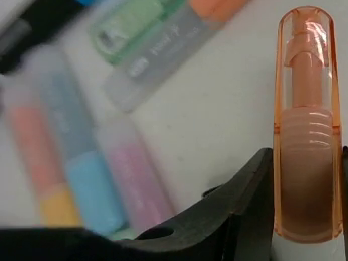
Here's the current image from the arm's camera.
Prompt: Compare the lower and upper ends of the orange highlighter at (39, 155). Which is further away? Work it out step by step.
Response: Ends: lower (67, 232); upper (10, 76)
Axis, upper to lower (right, down, forward): (0.37, 0.88, -0.29)
Result: Upper.

